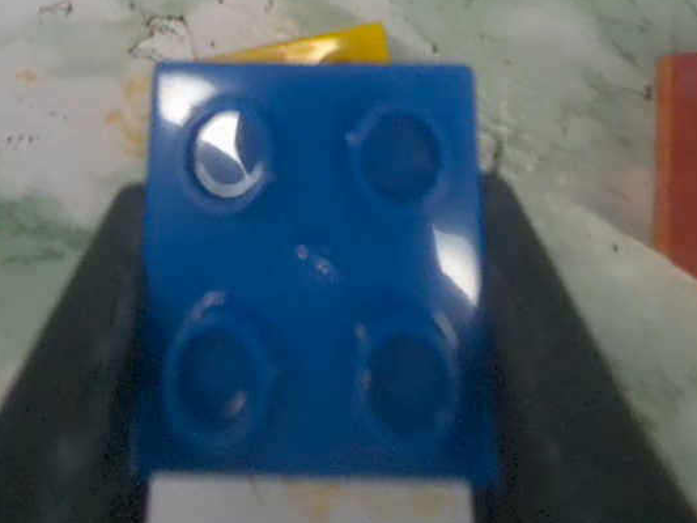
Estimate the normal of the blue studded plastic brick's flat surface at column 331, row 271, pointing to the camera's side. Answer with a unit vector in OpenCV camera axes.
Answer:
x=0.01, y=0.18, z=-0.98
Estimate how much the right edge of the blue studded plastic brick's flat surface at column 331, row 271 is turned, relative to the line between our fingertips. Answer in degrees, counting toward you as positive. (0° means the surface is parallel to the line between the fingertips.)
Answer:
3
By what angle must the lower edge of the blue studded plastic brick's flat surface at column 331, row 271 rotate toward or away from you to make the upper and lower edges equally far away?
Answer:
turn it 11 degrees toward me
